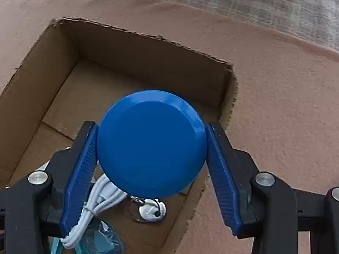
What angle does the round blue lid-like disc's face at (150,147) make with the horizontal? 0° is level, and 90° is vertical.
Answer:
18°.
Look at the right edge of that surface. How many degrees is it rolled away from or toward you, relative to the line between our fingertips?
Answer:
2° toward.
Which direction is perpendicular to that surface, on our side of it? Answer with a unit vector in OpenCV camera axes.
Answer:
(0.03, 0.01, -1.00)
